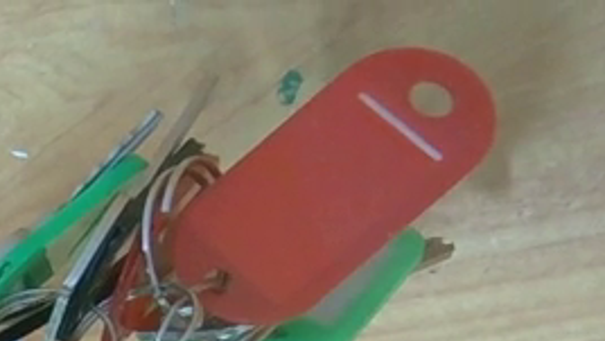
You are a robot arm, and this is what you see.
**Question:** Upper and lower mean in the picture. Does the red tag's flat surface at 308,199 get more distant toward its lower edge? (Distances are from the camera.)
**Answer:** no

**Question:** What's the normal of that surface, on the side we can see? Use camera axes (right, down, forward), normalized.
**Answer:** [0.27, -0.36, -0.89]

